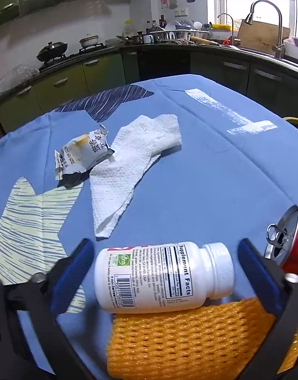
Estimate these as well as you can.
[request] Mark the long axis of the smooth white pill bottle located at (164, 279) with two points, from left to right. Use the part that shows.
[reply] (94, 282) and (233, 267)
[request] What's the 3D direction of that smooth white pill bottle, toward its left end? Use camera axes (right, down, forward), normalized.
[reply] (-1.00, 0.09, 0.01)
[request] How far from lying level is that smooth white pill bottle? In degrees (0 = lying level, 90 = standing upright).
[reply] 3°.
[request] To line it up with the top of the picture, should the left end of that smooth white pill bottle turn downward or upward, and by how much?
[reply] Turn it 6° up.
